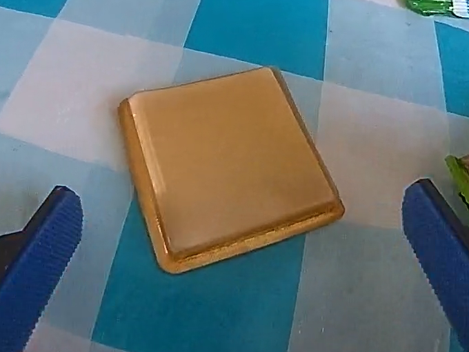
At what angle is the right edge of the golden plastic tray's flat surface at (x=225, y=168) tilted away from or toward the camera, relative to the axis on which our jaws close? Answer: 7 degrees away
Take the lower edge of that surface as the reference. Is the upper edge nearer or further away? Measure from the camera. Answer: further away
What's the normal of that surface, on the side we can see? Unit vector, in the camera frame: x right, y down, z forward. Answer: [0.12, -0.36, -0.93]
